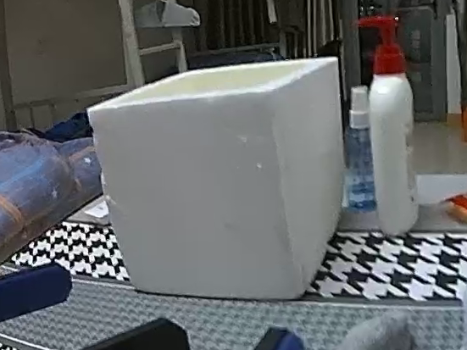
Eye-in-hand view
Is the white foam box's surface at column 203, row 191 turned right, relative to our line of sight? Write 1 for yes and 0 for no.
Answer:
0
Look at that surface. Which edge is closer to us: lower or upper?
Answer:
The upper edge.
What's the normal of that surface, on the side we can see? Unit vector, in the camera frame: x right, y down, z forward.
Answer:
(-0.41, 0.33, -0.85)
